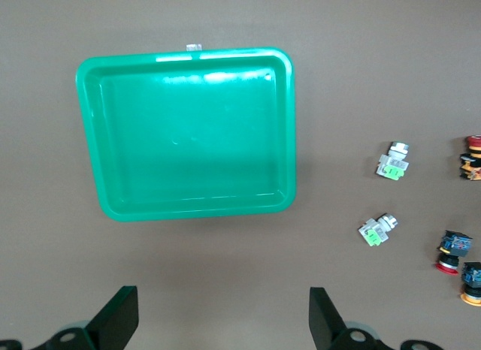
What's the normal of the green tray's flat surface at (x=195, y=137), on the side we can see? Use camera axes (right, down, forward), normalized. x=0.03, y=0.23, z=-0.97
